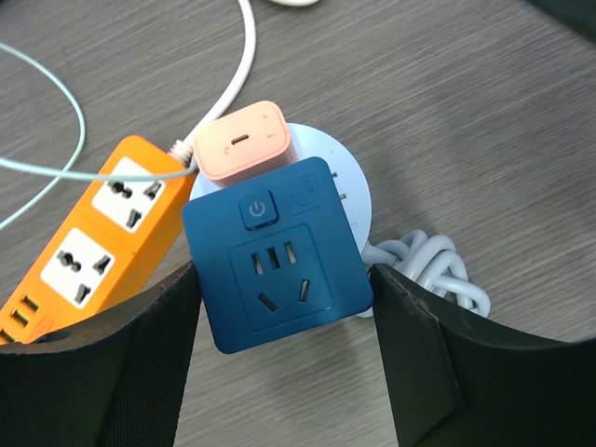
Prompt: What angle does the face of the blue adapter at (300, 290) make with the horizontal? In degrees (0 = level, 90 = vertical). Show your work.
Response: Normal (right, down, forward): x=-0.07, y=-0.17, z=-0.98
Up: x=-0.13, y=-0.18, z=-0.98
Result: 3°

